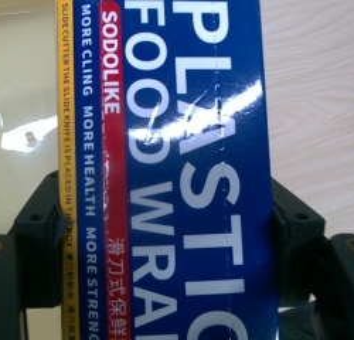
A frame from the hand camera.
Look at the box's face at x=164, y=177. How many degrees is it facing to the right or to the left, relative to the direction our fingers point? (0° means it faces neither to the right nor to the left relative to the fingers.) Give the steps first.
Normal (right, down, forward): (0.20, -0.08, -0.98)
Fingers: (-0.16, -0.30, 0.94)
Result: To the right by 2 deg

